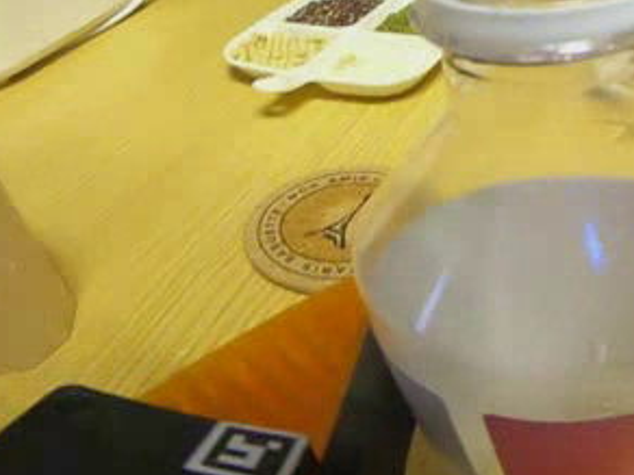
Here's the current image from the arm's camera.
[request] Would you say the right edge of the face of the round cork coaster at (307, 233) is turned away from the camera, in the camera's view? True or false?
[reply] false
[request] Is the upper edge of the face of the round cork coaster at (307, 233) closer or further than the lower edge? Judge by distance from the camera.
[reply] further
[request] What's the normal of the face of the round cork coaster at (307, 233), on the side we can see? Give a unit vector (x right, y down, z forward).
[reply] x=-0.23, y=-0.70, z=-0.67
